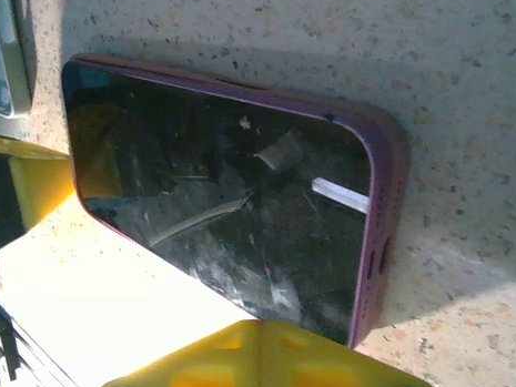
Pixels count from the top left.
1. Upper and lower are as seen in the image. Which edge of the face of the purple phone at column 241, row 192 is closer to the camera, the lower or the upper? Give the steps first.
Normal (right, down, forward): (-0.65, 0.30, -0.70)
Result: The upper edge
